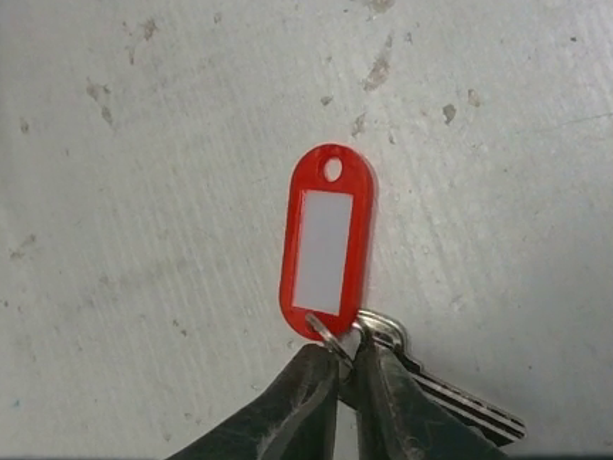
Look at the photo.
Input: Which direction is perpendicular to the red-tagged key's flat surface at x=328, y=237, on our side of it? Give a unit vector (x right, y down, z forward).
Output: (-0.50, -0.03, -0.87)
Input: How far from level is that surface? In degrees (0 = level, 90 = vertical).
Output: 3 degrees
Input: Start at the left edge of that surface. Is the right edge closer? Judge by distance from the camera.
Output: yep
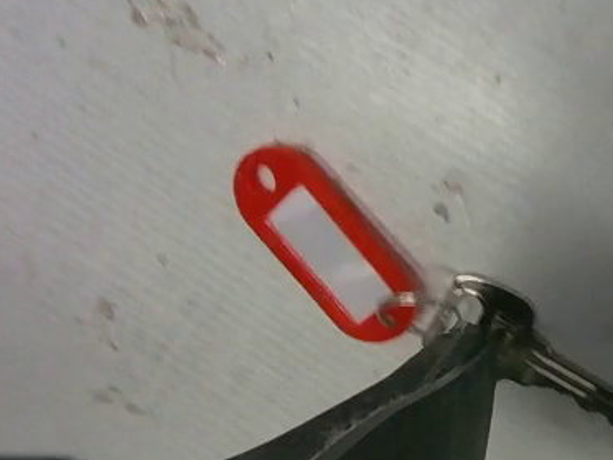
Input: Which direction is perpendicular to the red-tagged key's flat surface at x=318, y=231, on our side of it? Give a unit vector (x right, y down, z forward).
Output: (-0.47, 0.36, -0.81)
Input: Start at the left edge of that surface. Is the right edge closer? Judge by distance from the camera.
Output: yep
